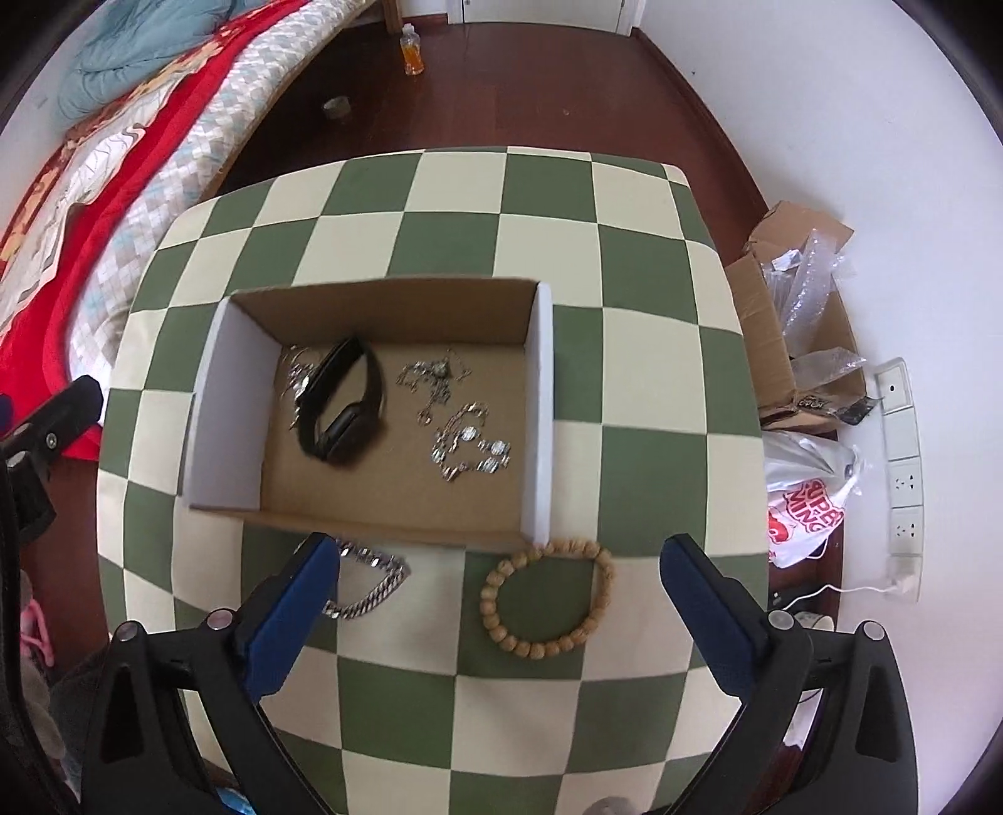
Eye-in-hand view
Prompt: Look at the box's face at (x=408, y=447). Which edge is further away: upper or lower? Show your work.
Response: Normal (right, down, forward): x=0.03, y=-0.25, z=-0.97
Result: Upper.

